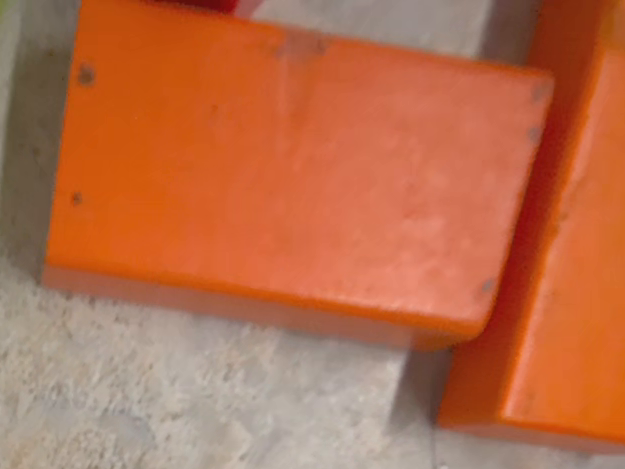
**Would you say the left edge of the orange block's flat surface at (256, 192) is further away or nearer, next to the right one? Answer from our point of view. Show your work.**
Normal (right, down, forward): [0.39, -0.22, -0.89]
Result: Nearer

